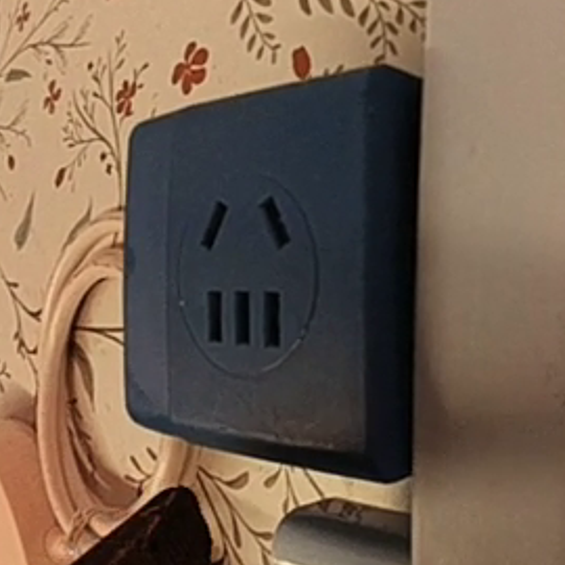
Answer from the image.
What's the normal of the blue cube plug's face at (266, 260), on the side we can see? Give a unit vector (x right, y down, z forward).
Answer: (-0.67, 0.00, -0.75)
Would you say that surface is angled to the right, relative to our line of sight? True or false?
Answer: false
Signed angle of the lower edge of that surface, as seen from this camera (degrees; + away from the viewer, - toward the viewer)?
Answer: -2
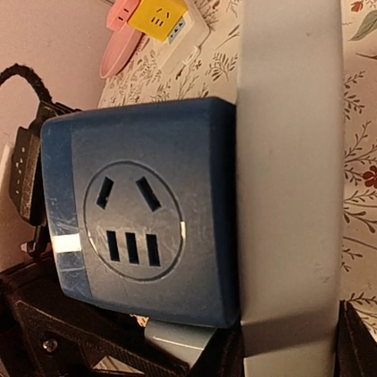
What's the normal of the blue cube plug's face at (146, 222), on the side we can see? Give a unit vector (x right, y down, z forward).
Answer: (-0.38, 0.13, -0.91)
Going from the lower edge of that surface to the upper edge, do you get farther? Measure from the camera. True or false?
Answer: false
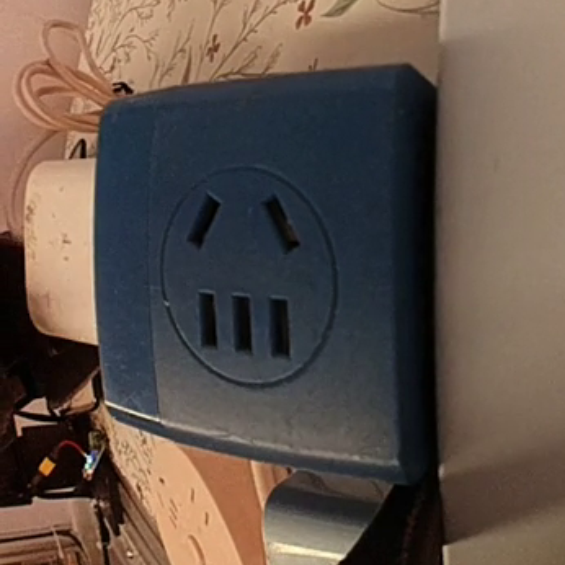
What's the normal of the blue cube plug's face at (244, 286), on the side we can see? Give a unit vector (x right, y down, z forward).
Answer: (-0.51, 0.07, -0.86)
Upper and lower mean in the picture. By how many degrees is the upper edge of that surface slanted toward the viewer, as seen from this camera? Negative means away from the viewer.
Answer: 5
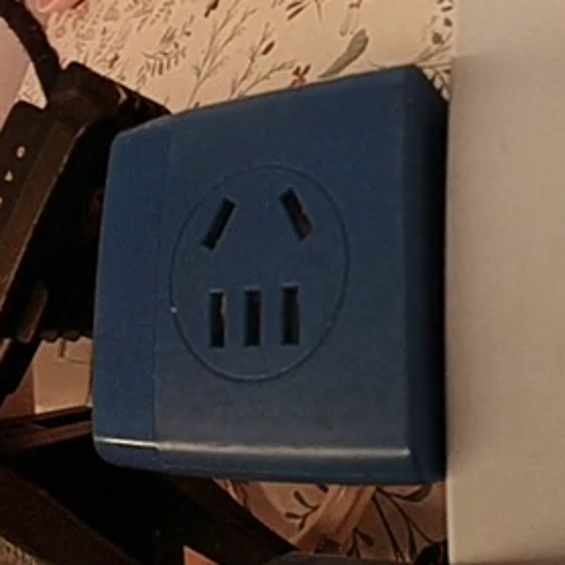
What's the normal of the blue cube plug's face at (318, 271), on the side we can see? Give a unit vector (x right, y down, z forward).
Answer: (-0.50, -0.16, -0.85)
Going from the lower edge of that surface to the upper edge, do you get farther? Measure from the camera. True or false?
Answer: true
